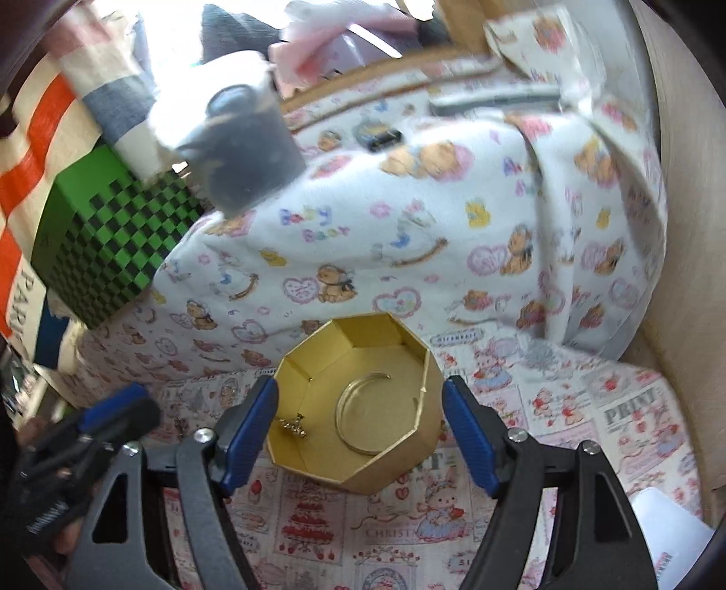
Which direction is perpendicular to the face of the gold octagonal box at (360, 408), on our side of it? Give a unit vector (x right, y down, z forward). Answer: x=-0.42, y=-0.69, z=-0.59
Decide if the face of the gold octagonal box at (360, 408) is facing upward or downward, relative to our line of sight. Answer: Up.
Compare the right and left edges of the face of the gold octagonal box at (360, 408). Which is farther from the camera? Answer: Left.
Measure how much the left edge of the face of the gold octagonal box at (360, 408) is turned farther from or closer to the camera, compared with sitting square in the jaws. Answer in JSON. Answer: {"direction": "farther", "degrees": 25}
